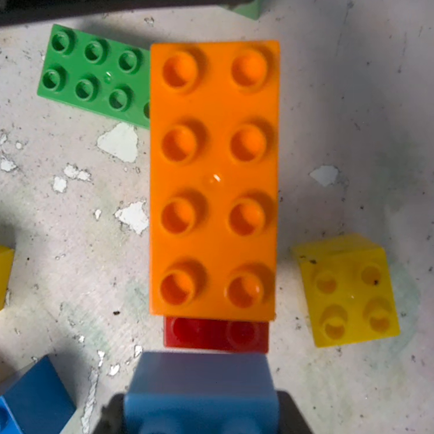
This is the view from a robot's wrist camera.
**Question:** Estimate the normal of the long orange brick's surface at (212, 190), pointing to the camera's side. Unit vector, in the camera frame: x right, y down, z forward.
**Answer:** (0.00, 0.12, -0.99)

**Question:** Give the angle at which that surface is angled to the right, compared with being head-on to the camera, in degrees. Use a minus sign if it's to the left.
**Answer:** -1

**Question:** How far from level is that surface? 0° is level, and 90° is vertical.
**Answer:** 3°

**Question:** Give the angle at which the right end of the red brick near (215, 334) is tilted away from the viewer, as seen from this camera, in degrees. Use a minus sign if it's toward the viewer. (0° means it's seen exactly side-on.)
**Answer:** 7

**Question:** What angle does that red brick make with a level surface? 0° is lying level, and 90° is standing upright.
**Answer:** 8°

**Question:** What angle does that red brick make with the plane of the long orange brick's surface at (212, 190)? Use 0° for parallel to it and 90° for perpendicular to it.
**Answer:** 5°

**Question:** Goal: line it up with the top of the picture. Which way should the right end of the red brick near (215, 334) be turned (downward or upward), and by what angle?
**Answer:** turn it 7° upward

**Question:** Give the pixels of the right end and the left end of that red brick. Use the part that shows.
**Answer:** (269, 340) and (163, 328)

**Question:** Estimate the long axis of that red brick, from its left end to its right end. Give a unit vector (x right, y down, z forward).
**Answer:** (0.99, 0.11, 0.10)

